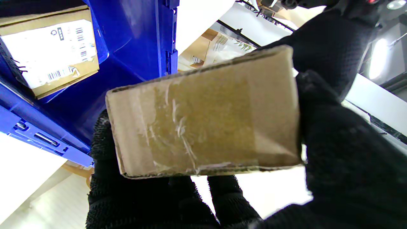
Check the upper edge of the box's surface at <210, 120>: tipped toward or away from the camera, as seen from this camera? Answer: Toward.
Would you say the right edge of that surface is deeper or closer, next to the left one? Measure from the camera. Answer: Closer.
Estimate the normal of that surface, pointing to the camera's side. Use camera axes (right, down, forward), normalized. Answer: (-0.27, 0.13, -0.95)
